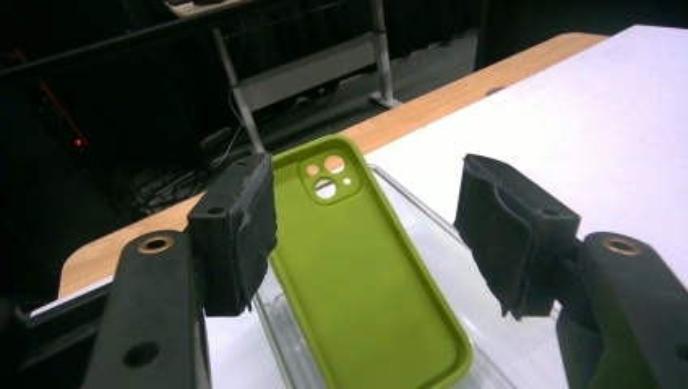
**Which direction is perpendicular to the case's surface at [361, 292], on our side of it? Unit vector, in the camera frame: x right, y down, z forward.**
(0.09, -0.38, -0.92)

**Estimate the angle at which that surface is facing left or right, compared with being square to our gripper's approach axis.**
7° right

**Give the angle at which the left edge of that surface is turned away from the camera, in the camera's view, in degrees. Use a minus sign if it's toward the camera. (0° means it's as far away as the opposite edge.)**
-8

